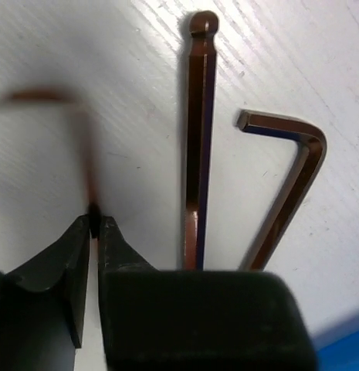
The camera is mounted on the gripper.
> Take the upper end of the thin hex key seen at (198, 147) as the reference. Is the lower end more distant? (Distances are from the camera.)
yes
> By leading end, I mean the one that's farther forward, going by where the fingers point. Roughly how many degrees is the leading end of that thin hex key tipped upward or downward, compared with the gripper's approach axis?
upward by 71°
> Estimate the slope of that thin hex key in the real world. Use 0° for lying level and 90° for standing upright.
2°
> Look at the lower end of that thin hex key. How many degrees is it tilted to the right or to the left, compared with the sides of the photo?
to the left by 3°
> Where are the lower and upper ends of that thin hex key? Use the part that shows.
(192, 269) and (205, 11)
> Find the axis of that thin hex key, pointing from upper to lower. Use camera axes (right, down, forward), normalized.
x=-0.01, y=0.85, z=0.52
